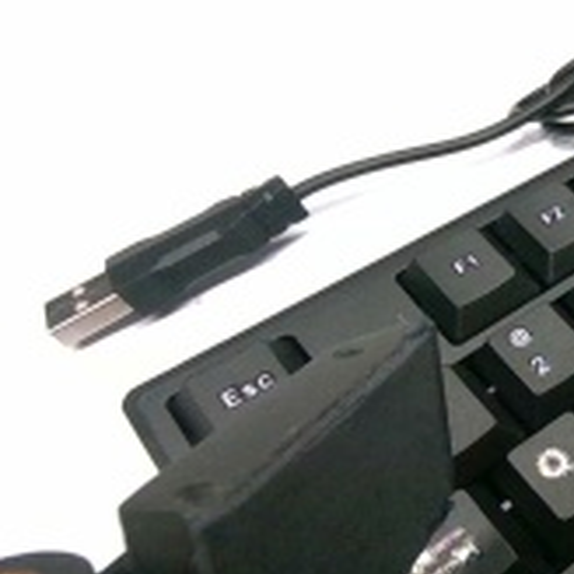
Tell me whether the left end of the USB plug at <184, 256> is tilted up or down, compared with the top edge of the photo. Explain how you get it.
Ends: left <52, 329>; right <296, 193>
Result: down
